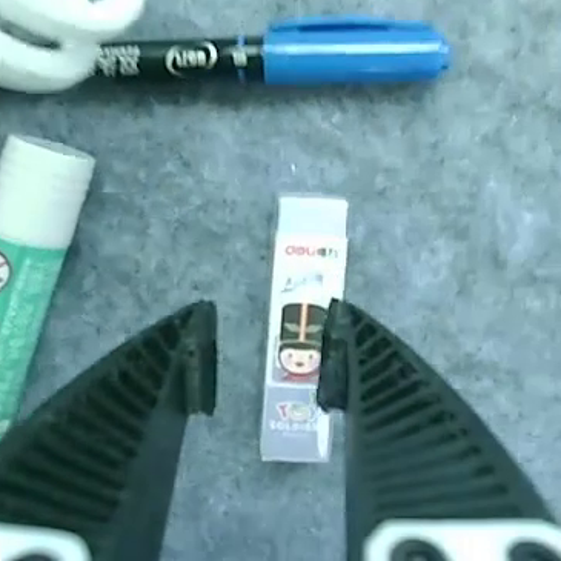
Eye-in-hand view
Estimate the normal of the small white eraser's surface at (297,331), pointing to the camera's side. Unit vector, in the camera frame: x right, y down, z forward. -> x=0.03, y=0.19, z=-0.98
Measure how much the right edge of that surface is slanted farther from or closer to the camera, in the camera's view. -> 3° farther
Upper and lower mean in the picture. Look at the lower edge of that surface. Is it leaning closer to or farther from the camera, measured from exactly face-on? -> farther
